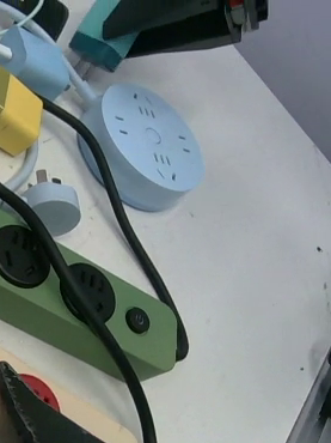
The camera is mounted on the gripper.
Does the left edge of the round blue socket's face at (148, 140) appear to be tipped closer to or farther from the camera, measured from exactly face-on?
Closer to the camera
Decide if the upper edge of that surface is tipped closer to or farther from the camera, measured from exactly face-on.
Farther from the camera
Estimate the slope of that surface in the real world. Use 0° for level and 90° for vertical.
1°
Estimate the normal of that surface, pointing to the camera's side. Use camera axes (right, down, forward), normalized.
x=0.68, y=-0.49, z=-0.54
